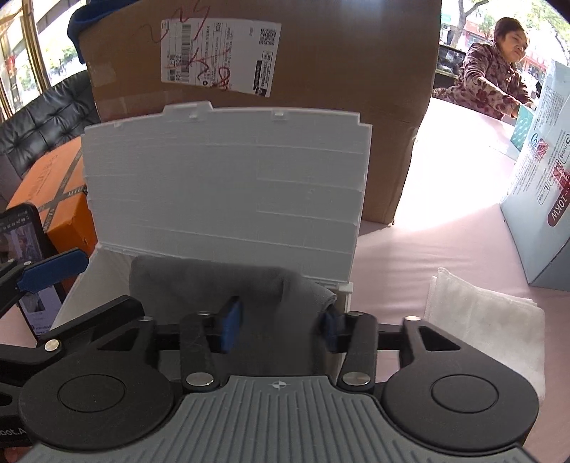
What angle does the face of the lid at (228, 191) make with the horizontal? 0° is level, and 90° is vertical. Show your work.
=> Normal (right, down, forward): [-0.19, 0.41, -0.89]
Up: [-0.03, -0.67, -0.74]
Result: 67 deg
